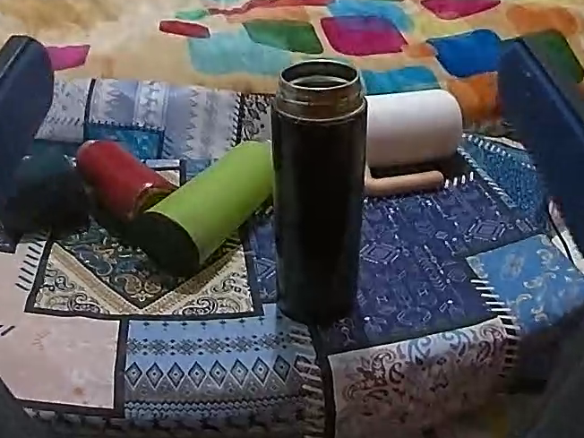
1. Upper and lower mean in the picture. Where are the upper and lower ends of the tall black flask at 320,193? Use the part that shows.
322,60 and 315,324
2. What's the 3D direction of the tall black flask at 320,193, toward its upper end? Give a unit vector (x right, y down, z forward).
x=0.00, y=-0.82, z=-0.57
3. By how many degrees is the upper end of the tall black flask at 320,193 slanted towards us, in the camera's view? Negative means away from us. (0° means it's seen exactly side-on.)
34
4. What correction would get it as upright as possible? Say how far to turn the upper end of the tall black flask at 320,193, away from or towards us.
Turn it towards us by 3°
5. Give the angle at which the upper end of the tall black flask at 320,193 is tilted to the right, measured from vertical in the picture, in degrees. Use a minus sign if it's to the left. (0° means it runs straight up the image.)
2
